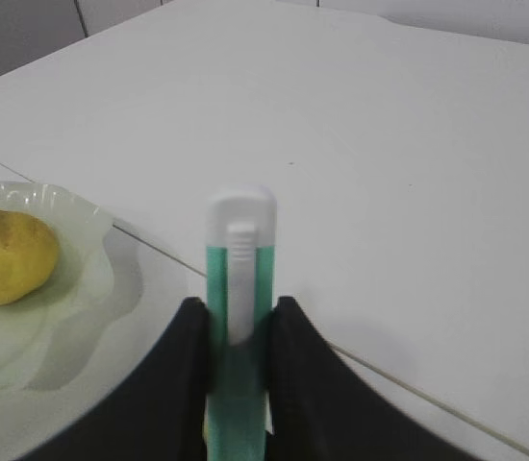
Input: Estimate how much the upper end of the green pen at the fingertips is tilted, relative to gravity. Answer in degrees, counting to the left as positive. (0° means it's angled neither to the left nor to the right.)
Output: -10
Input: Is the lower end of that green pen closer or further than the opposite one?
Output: further
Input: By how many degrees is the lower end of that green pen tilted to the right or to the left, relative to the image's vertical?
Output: left by 1°
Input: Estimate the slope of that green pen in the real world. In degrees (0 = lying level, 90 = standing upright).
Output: 65°
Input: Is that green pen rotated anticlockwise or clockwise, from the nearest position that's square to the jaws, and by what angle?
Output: clockwise by 1°
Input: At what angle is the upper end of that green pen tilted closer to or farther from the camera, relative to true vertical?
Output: farther by 23°
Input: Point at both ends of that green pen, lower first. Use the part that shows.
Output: (236, 460) and (240, 186)
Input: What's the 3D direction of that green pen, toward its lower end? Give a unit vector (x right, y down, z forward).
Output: x=-0.03, y=0.95, z=0.32
